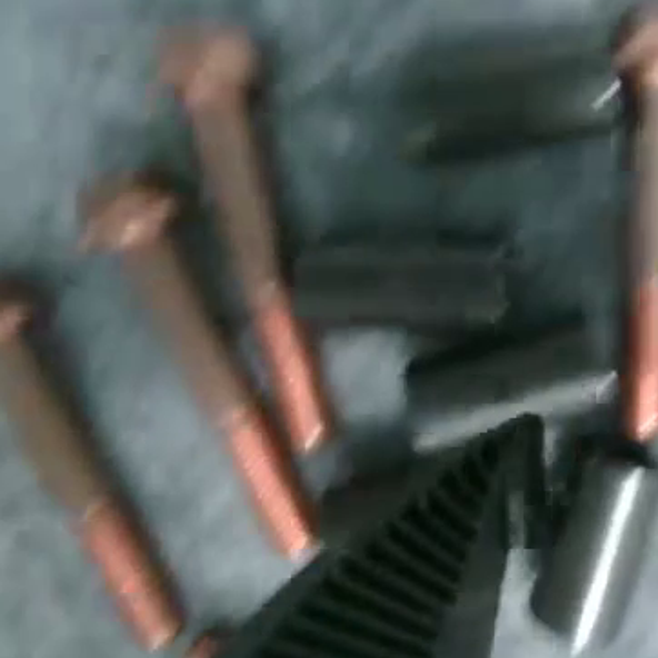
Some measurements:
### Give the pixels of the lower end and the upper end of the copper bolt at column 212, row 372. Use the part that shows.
column 307, row 549 and column 112, row 184

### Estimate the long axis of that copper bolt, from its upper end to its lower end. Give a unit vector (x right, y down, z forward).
x=0.43, y=0.90, z=0.08

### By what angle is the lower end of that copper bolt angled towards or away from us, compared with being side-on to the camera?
4 degrees away

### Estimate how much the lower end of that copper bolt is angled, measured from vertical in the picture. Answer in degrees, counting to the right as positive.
28

